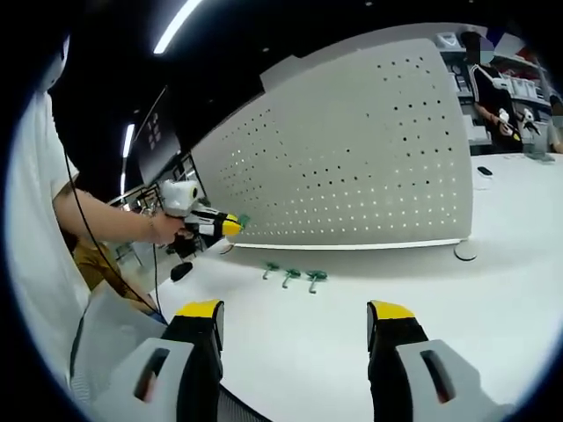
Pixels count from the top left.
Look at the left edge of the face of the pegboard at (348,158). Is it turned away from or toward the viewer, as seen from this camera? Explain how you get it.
Normal (right, down, forward): x=-0.55, y=0.42, z=-0.72
Result: Away from the viewer
